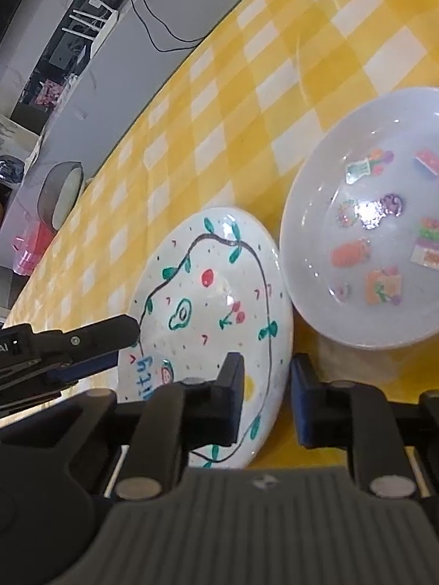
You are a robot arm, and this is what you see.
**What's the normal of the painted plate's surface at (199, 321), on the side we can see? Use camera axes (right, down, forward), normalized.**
(-0.78, -0.23, -0.58)

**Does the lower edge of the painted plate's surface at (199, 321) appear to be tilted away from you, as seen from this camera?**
nope

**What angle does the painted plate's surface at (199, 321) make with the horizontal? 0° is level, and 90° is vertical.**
1 deg

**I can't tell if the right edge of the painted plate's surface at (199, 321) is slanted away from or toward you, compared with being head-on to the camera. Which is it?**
toward

